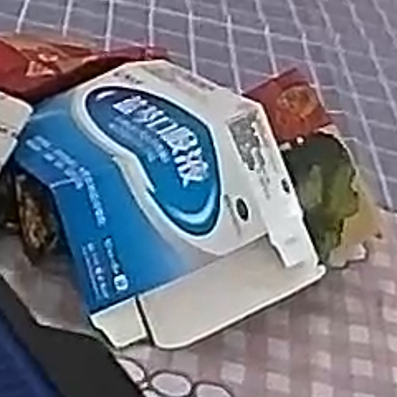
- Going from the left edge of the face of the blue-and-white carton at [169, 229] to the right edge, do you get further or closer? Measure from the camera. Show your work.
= Normal (right, down, forward): x=0.37, y=-0.18, z=-0.91
Result: further
